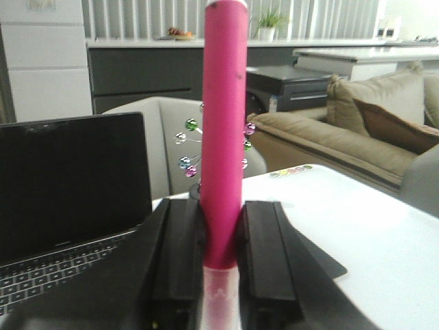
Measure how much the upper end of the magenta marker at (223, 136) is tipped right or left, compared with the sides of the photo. 2 degrees right.
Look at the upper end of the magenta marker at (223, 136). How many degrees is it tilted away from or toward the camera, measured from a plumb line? 16 degrees away from the camera.
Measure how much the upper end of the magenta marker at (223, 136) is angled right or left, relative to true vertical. 1 degree left.
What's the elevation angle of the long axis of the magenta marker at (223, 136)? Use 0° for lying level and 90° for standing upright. 74 degrees.
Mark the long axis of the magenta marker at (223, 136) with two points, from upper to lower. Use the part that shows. (227, 0) and (219, 269)
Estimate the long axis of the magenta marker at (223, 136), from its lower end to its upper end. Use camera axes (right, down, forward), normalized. [0.03, -0.99, -0.13]
